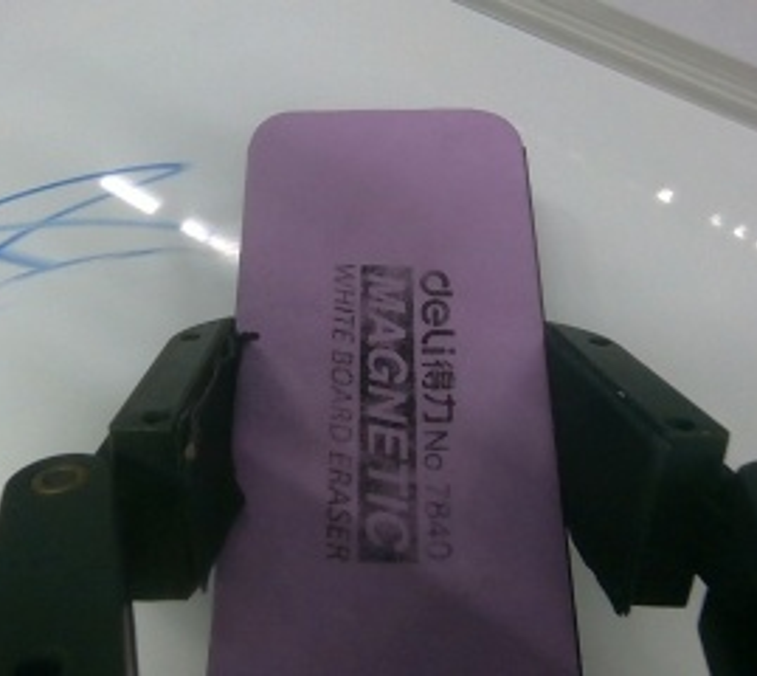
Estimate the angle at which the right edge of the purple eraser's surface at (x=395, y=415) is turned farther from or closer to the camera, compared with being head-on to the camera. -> farther from the camera by 3°
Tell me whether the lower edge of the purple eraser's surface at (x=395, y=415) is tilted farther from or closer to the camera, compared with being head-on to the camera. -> closer to the camera
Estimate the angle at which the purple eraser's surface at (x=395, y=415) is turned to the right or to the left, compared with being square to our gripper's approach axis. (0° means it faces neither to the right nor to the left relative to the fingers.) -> to the left by 5°
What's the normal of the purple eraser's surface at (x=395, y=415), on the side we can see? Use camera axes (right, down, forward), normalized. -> (0.03, -0.27, -0.96)
